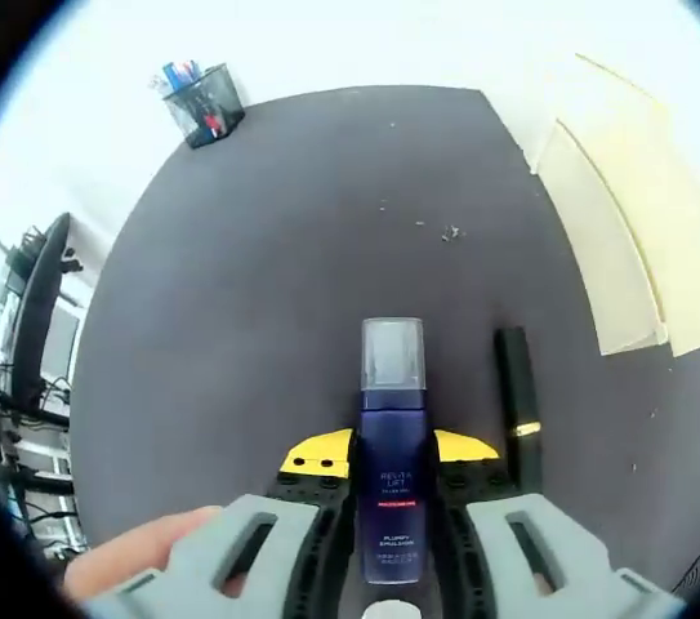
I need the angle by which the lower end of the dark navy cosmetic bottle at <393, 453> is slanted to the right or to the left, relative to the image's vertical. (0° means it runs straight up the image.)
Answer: Left by 1 deg
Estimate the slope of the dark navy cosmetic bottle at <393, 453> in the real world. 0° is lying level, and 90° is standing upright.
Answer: 2 deg
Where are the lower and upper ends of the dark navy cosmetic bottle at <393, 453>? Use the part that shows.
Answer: <389, 583> and <395, 318>
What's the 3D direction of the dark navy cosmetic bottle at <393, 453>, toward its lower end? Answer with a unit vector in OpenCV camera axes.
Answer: (-0.07, 0.93, -0.37)
